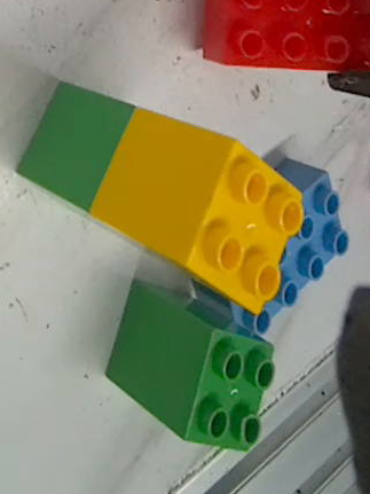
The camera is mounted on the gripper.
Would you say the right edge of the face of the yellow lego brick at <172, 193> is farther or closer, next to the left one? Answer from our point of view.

closer

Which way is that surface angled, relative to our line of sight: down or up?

up

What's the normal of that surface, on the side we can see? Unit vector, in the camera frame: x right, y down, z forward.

(-0.56, -0.32, -0.77)

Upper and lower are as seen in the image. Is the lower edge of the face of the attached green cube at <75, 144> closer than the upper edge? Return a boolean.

true

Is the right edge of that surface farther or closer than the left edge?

closer

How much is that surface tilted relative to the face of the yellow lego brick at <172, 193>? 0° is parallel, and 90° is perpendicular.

2°

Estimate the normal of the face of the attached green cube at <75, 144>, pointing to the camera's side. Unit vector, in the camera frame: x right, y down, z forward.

(-0.59, -0.32, -0.74)

